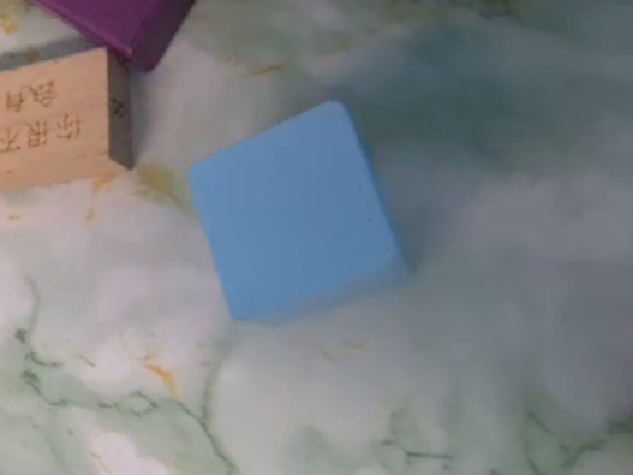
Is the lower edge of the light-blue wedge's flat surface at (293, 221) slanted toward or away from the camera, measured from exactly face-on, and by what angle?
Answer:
Toward by 8°.
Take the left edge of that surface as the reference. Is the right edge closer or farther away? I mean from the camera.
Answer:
Closer.
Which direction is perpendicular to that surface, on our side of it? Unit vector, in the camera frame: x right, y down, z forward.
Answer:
[-0.12, -0.12, -0.99]
